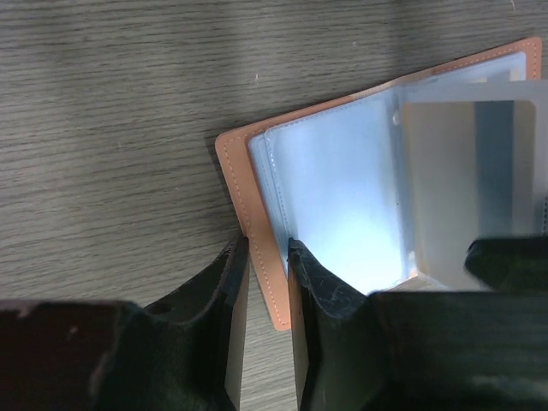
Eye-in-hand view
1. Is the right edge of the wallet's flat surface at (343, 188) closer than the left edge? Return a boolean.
false
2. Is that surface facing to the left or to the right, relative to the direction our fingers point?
to the right
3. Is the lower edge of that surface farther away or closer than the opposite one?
farther away
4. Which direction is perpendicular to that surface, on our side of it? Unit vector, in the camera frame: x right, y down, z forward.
[0.20, 0.29, -0.93]
